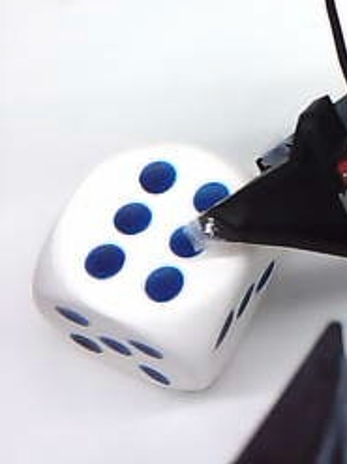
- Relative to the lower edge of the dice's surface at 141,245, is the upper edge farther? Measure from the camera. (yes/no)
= yes
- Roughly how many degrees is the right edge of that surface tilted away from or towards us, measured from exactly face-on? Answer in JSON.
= {"direction": "towards", "degrees": 7}
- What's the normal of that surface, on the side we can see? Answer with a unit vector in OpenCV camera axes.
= [-0.08, -0.41, -0.91]
